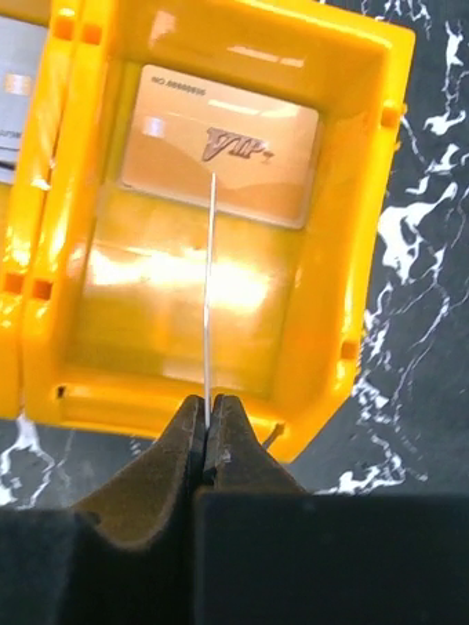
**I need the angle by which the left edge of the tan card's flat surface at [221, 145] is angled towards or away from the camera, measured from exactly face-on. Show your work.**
Normal (right, down, forward): [0.15, 0.09, -0.99]
Result: Towards by 7°

